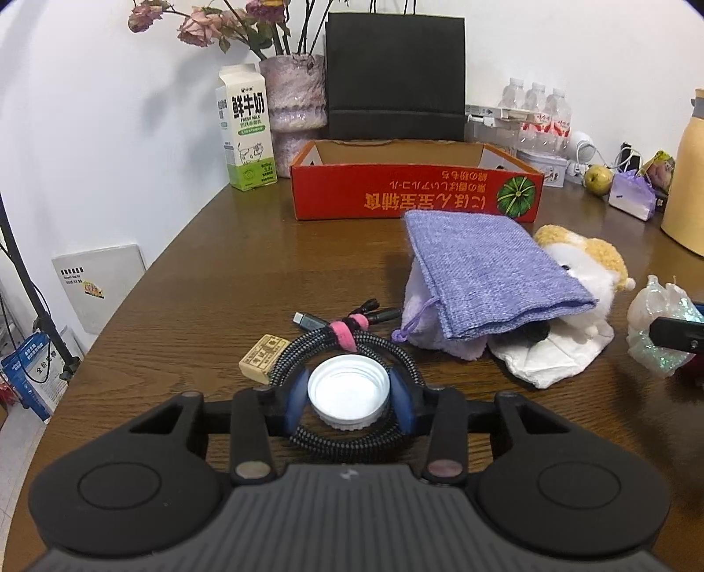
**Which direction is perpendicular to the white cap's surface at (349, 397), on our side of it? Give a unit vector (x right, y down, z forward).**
x=-0.09, y=-0.72, z=-0.69

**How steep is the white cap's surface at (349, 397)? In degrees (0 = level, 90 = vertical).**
11°

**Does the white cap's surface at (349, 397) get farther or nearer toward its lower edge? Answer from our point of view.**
Nearer

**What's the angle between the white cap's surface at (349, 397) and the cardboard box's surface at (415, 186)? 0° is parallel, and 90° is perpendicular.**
82°

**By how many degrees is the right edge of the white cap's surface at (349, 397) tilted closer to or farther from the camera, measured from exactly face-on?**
Closer by 6°

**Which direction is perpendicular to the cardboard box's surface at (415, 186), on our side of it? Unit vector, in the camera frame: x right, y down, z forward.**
x=0.00, y=0.59, z=-0.81

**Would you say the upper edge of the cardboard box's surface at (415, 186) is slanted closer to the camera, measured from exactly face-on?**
Yes

